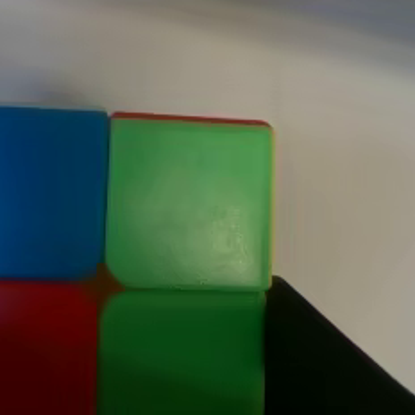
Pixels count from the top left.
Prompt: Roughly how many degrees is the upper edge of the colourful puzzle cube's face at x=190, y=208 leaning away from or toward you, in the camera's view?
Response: 0°.

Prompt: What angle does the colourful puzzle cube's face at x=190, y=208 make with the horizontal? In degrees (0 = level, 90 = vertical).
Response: 21°.

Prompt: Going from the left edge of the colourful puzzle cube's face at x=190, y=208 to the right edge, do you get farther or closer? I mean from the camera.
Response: Farther.

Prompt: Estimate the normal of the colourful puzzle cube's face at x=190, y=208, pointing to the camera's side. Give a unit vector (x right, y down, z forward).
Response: x=0.24, y=0.00, z=-0.97

